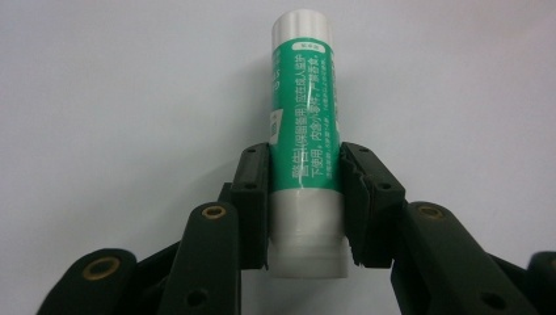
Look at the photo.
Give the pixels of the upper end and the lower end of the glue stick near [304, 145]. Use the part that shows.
[300, 9] and [307, 277]

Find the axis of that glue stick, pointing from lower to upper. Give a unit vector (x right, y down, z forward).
(0.00, -0.96, 0.27)

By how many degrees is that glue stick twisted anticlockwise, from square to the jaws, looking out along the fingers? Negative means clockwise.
0

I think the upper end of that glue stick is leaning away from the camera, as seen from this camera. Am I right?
yep

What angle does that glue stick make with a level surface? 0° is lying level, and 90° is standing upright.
3°

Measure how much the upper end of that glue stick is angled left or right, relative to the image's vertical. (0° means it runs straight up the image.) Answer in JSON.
{"direction": "left", "degrees": 1}

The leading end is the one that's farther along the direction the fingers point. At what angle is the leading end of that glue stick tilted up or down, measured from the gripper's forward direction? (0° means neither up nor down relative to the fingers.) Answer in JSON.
{"direction": "up", "degrees": 56}

